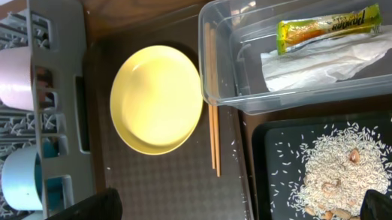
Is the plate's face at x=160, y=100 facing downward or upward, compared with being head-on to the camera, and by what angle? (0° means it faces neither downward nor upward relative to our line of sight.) Upward by 7°
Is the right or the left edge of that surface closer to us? The right edge
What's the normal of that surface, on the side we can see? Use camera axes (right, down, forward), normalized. [-0.46, -0.07, -0.89]
